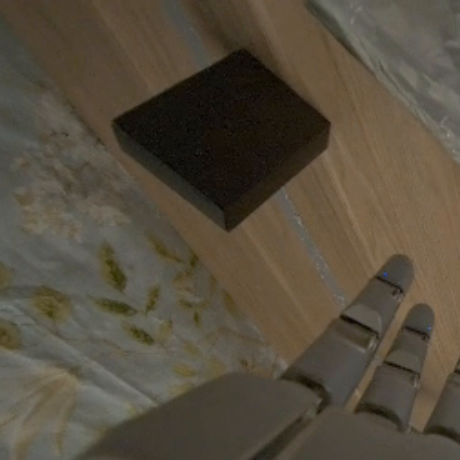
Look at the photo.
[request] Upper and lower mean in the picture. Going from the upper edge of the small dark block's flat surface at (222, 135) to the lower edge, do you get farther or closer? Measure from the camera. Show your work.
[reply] Normal (right, down, forward): x=-0.04, y=-0.57, z=-0.82
Result: closer
